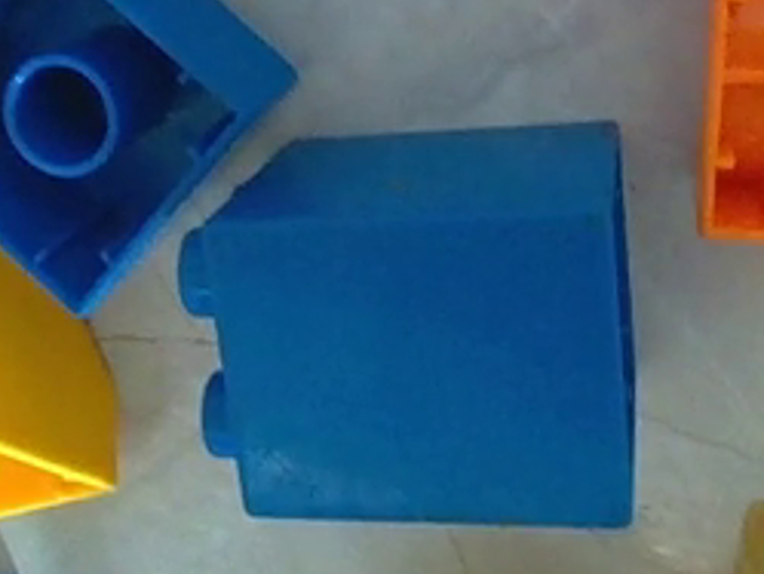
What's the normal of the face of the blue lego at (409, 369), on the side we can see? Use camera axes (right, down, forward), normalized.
x=-0.20, y=0.36, z=-0.91
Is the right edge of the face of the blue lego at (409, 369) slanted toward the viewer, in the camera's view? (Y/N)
Y
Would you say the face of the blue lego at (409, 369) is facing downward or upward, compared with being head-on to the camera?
Down
